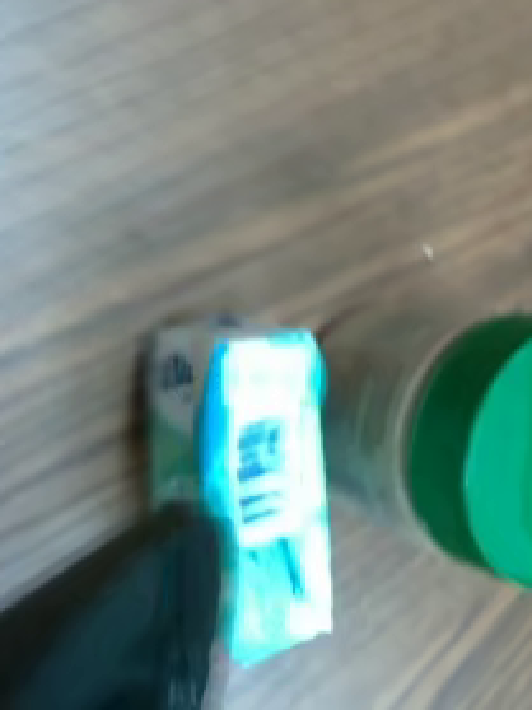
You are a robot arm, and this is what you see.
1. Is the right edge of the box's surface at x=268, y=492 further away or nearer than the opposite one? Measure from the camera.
further away
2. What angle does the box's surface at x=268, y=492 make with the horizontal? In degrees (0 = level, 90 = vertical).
5°
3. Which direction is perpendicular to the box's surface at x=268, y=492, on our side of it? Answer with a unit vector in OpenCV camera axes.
[0.38, 0.06, -0.92]
